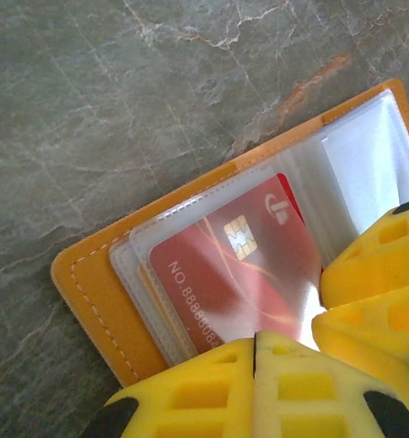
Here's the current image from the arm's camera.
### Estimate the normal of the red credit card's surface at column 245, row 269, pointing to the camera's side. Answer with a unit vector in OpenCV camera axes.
x=0.51, y=-0.13, z=-0.85

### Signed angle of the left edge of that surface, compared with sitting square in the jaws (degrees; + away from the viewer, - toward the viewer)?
-41

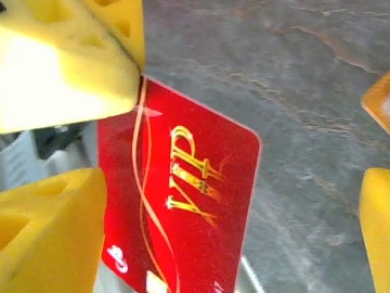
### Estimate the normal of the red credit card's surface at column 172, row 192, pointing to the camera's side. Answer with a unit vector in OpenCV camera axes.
x=-0.62, y=0.46, z=-0.64

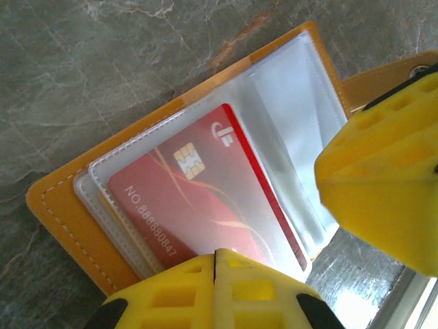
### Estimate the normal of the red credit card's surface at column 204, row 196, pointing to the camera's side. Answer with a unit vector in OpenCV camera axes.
x=0.59, y=-0.04, z=-0.81

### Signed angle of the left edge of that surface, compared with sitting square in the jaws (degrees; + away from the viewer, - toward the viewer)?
-37

